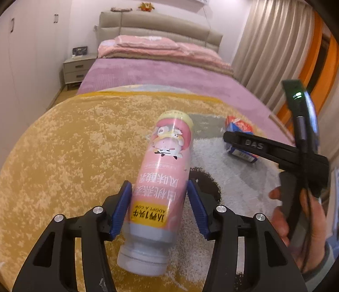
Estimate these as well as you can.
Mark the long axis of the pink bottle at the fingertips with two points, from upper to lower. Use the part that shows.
(176,110) and (141,275)
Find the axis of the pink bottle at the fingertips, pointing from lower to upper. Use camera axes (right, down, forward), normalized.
(0.15, -0.79, 0.59)
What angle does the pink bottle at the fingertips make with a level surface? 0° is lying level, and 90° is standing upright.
5 deg
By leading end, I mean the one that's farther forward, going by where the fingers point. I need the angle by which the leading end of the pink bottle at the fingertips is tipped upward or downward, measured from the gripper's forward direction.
up by 40 deg
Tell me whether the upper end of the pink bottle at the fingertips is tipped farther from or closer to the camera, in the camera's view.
farther
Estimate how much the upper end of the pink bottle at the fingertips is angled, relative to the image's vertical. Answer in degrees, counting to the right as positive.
12
